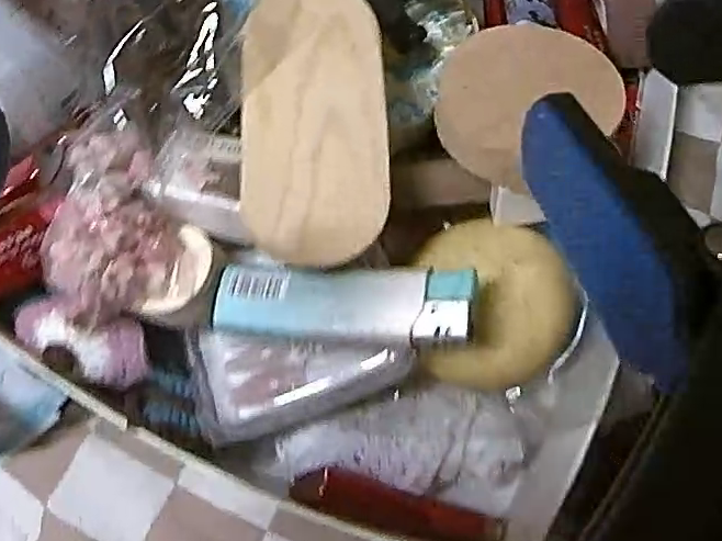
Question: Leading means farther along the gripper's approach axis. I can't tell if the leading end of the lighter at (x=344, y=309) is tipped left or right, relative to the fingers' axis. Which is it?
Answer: left

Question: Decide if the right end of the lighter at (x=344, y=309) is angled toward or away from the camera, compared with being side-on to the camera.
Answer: toward the camera

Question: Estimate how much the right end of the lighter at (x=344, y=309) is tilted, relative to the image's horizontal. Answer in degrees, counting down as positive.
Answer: 3

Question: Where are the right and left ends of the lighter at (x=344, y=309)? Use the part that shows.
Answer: (x=479, y=310) and (x=208, y=297)

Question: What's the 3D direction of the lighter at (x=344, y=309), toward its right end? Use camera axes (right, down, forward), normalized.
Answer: [0.95, 0.03, -0.30]

